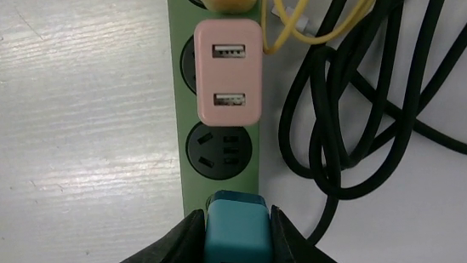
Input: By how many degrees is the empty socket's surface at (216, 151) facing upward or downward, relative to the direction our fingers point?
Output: 27 degrees upward.
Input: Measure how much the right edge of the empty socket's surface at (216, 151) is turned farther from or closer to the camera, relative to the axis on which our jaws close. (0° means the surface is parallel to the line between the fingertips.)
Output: 3 degrees farther from the camera.
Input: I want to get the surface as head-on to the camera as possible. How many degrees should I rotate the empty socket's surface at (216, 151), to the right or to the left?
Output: Turn it 3 degrees to the right.
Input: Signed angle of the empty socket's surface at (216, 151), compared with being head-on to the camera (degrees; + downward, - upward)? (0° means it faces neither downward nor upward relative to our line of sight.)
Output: 19
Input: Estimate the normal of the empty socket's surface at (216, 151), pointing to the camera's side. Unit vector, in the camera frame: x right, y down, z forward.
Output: x=0.00, y=0.27, z=-0.96
